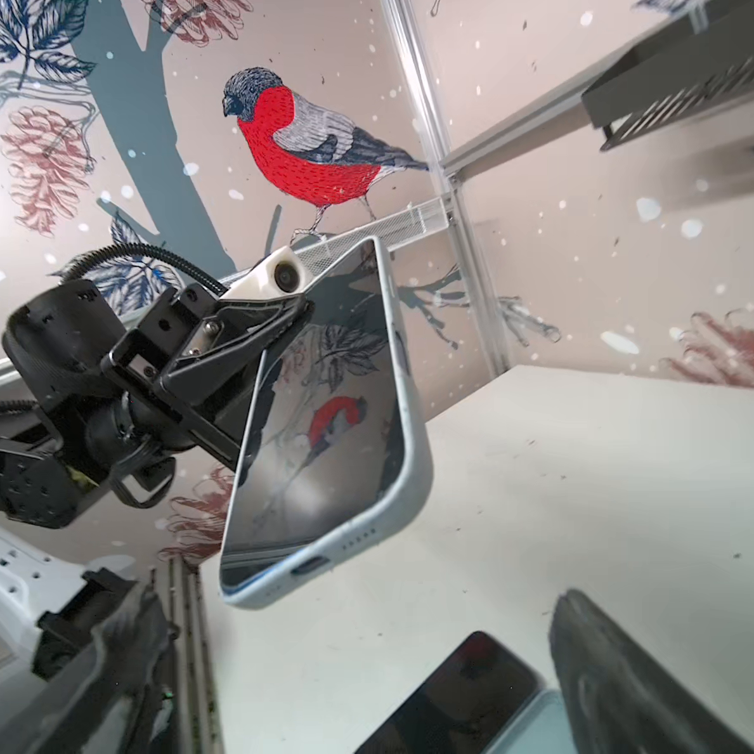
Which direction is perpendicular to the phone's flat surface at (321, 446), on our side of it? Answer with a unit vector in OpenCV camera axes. x=-0.62, y=-0.59, z=-0.52
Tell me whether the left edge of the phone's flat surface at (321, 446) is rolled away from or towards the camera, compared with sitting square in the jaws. Away from the camera.
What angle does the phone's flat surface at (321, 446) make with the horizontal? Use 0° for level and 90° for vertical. 28°.
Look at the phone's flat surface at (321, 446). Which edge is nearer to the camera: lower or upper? The lower edge.
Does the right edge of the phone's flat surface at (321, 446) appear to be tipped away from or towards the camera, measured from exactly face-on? Towards the camera.
